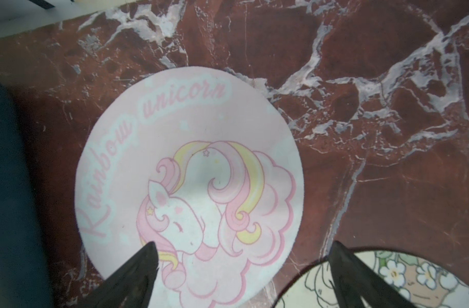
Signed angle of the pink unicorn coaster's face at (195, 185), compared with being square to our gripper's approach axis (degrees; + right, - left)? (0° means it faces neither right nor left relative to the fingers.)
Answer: -2
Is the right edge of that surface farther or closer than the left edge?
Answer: closer
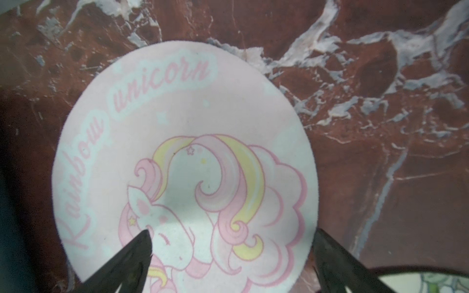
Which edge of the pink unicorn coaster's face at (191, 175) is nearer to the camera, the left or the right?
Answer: right
